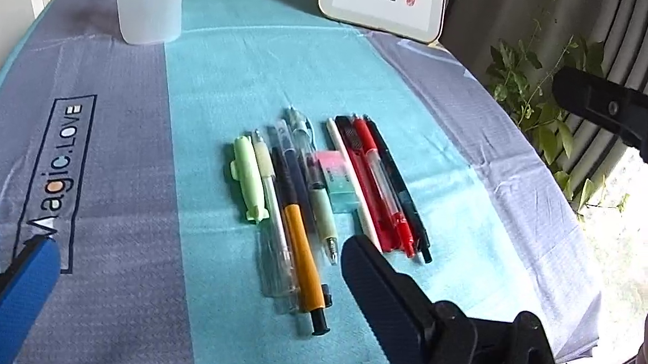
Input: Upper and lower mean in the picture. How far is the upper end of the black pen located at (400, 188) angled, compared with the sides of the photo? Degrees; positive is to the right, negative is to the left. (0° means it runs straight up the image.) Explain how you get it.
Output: Ends: upper (365, 116); lower (430, 262)
Result: -24
